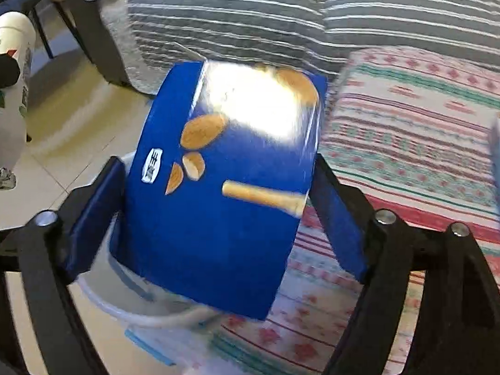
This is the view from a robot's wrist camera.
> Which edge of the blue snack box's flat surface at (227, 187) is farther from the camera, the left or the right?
the left edge
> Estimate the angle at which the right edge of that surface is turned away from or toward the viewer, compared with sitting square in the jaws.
toward the viewer by 12 deg
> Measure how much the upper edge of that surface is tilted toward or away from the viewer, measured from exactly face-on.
away from the viewer by 2 deg
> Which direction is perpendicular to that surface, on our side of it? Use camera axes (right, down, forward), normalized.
(-0.09, -0.04, -1.00)
